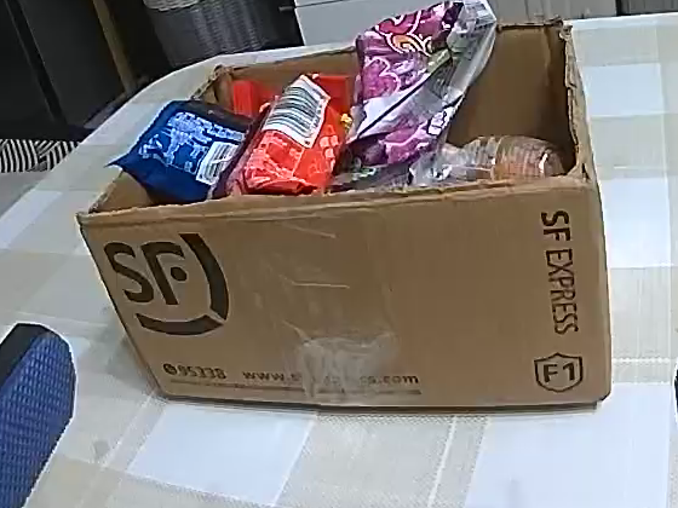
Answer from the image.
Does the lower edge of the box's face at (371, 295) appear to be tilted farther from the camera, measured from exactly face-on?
yes
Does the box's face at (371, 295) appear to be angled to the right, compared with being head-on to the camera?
no
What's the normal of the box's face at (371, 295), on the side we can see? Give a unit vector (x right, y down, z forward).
(-0.26, 0.59, -0.76)
